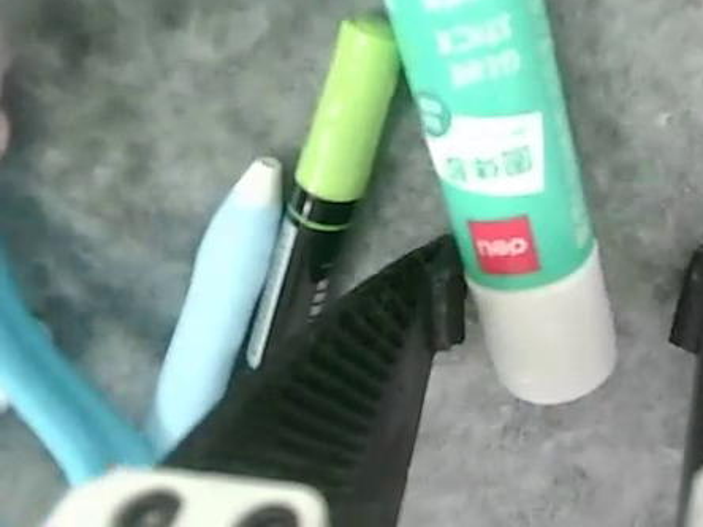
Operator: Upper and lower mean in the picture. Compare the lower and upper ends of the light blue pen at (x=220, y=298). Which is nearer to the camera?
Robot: Upper.
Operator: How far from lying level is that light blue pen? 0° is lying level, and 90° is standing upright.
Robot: 1 deg.
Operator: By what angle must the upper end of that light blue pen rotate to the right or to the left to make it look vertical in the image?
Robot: Turn it 19 deg left.
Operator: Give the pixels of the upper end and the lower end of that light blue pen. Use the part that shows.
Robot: (x=268, y=158) and (x=168, y=456)
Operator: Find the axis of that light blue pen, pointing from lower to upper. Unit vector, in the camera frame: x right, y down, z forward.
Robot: (0.30, -0.78, -0.55)
